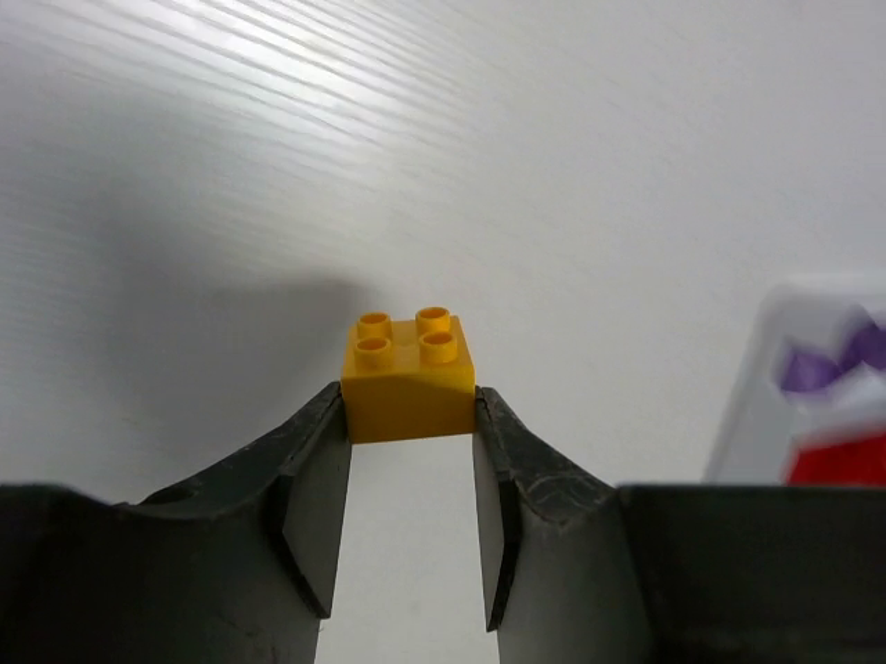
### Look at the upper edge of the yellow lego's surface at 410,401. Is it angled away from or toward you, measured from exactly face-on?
Toward.

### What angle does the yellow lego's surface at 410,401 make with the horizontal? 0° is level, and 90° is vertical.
22 deg.

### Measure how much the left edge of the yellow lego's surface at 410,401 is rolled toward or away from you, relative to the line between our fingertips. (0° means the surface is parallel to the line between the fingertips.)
Toward by 3 deg.

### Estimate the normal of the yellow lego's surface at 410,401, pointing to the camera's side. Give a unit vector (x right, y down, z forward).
x=0.06, y=0.46, z=-0.89

